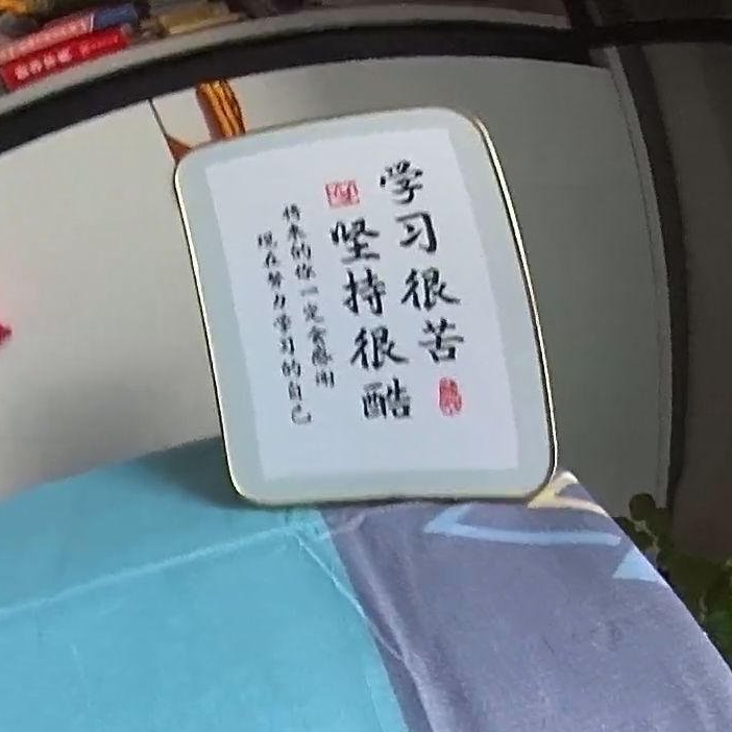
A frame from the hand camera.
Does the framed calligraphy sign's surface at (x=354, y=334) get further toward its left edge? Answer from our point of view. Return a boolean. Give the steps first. Normal (right, down, forward): [-0.14, -0.12, -0.98]
Result: True
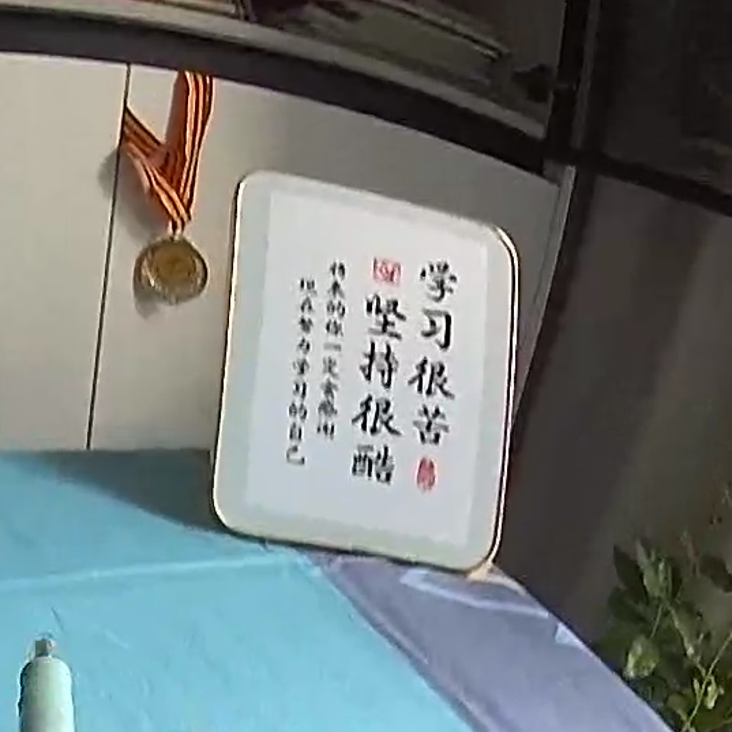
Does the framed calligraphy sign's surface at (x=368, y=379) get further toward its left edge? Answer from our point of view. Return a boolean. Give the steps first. Normal (right, down, forward): [0.34, -0.18, -0.92]
Result: False
